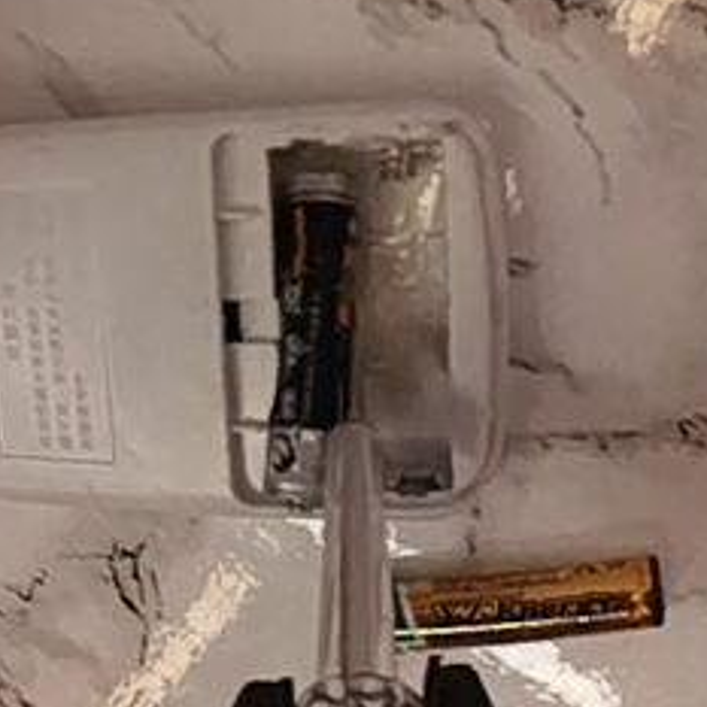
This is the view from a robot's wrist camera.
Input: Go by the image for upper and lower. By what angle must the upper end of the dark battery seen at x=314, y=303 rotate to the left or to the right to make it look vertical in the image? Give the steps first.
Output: Ends: upper x=313, y=171; lower x=316, y=436
Result: 0°
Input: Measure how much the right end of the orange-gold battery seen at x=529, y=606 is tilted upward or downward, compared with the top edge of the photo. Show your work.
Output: Ends: right x=662, y=588; left x=394, y=620
Result: up by 7°
